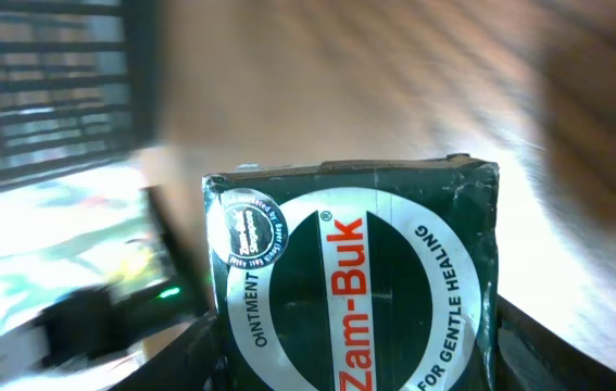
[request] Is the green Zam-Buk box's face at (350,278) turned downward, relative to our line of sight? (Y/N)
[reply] Y
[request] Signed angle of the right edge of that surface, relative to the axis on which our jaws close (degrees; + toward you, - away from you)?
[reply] 3
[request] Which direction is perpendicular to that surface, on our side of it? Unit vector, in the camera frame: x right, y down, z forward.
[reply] x=-0.17, y=0.11, z=-0.98
